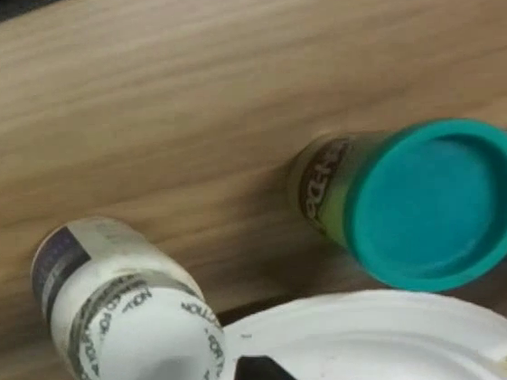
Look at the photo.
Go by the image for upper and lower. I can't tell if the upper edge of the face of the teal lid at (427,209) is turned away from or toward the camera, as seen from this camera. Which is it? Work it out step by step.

Normal (right, down, forward): [0.43, 0.20, -0.88]
Result: Toward.

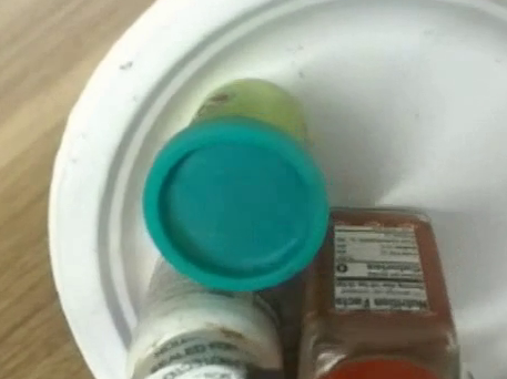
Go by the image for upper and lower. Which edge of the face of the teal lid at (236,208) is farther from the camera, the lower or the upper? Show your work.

Normal (right, down, forward): [-0.14, 0.41, -0.90]
Result: Lower.

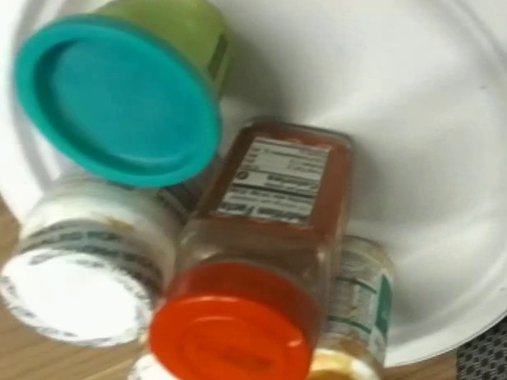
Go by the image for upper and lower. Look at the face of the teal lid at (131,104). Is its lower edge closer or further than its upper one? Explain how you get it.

Normal (right, down, forward): [-0.27, 0.56, -0.78]
Result: Further.

